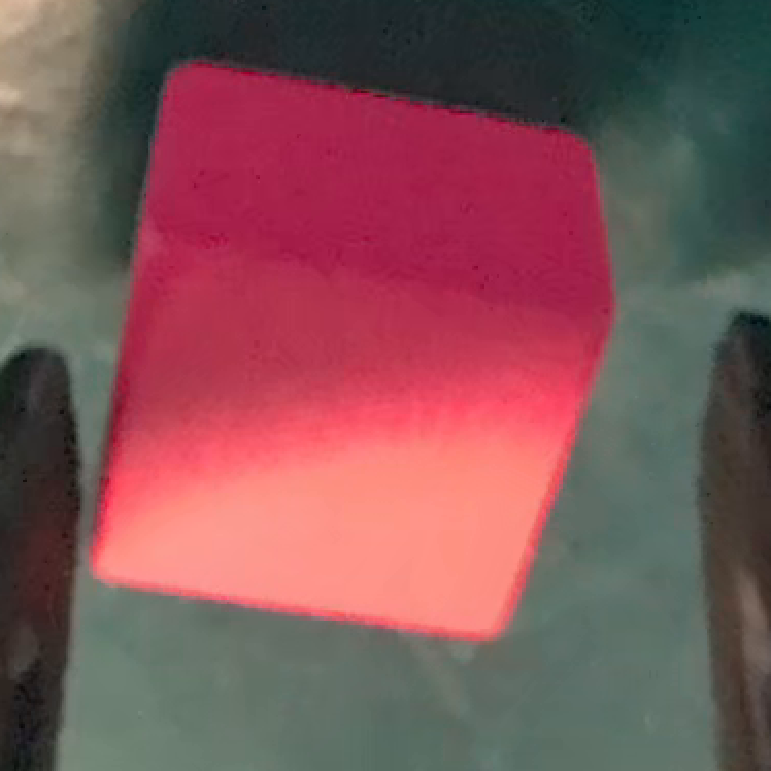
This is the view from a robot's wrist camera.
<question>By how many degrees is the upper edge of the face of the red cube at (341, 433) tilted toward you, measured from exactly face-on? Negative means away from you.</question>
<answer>46</answer>
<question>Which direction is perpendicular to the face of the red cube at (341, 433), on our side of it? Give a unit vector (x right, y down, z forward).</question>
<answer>x=-0.02, y=0.71, z=-0.71</answer>
